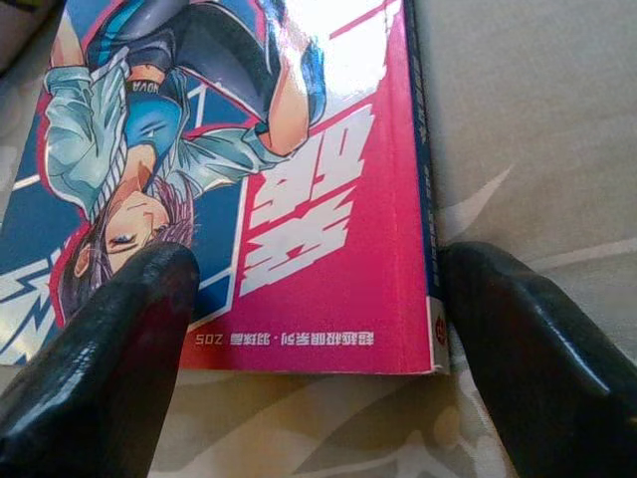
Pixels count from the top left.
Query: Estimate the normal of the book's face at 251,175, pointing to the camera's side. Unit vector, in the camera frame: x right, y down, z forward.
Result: x=-0.35, y=-0.31, z=-0.88
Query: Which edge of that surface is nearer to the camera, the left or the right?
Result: right
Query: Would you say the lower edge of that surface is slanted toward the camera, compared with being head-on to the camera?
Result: yes
